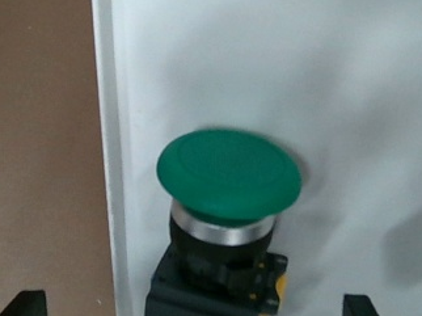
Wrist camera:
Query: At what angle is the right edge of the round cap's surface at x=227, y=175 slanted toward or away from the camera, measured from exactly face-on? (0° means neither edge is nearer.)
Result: 9 degrees away
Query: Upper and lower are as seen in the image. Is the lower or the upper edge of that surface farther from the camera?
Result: upper
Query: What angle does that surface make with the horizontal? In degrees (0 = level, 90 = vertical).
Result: 68 degrees
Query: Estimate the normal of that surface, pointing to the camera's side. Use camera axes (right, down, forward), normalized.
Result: x=0.10, y=-0.66, z=-0.74
